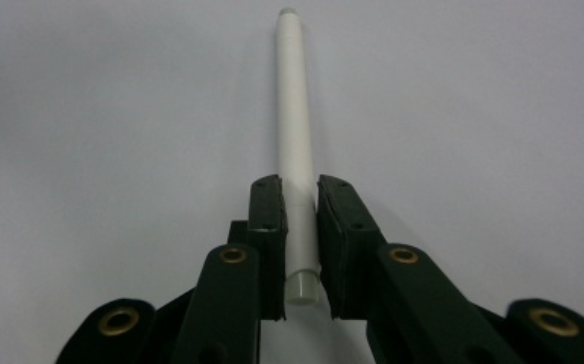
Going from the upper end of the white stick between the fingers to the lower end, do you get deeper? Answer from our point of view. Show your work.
Ends: lower (305,304); upper (285,8)
Axis, upper to lower (right, down, forward): [0.05, 0.84, -0.54]
Result: no

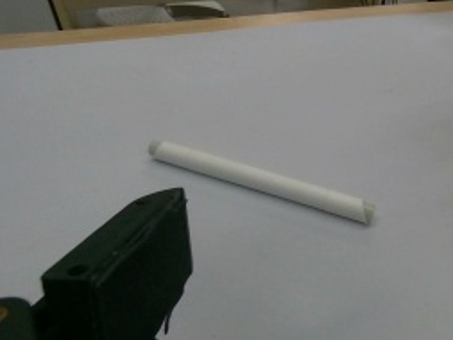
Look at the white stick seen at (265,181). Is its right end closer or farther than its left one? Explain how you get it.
Ends: right (373,214); left (149,147)
Axis, left to right (right, down, forward): [0.87, 0.26, -0.42]
Result: closer

